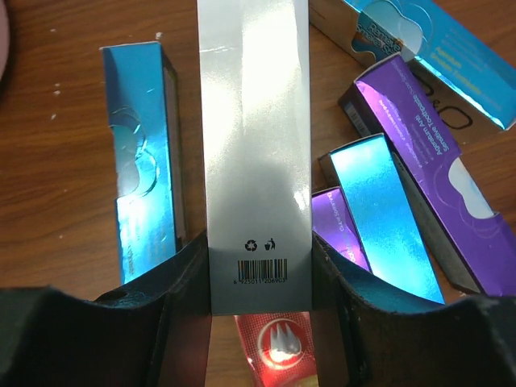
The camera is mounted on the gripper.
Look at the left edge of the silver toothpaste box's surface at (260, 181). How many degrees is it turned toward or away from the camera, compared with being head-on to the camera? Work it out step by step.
Normal (right, down, forward): [0.04, 0.06, -1.00]
Result: Toward by 3°
